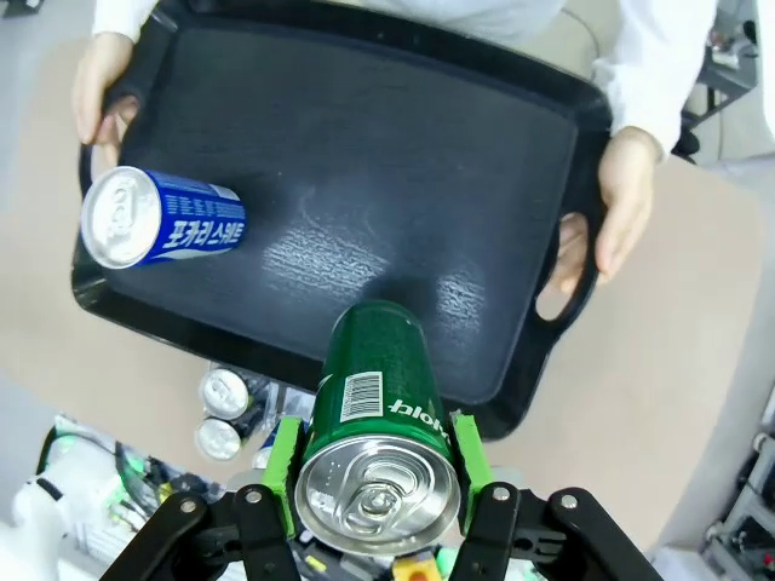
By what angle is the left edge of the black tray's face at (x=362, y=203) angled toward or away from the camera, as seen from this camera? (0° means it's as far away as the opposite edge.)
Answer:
Away by 5°.
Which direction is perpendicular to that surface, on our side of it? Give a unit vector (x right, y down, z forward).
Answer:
(-0.02, 0.11, -0.99)
